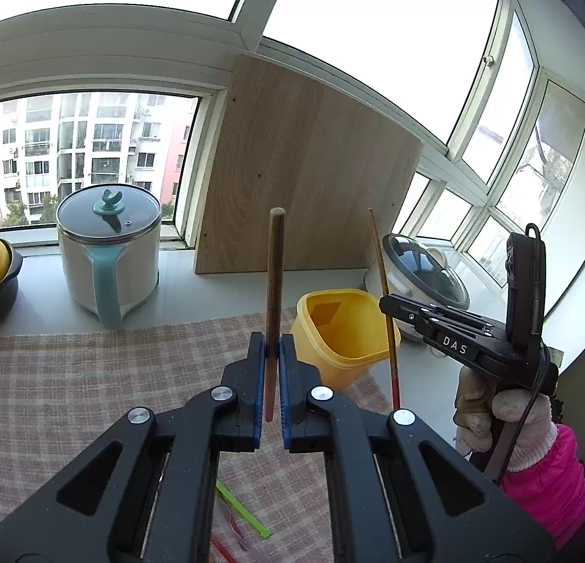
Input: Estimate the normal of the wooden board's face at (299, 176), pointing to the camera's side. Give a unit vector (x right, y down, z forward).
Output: x=0.50, y=0.57, z=-0.66
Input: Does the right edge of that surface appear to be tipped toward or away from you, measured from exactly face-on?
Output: Away from me
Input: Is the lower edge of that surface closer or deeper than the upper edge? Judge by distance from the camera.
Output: Deeper
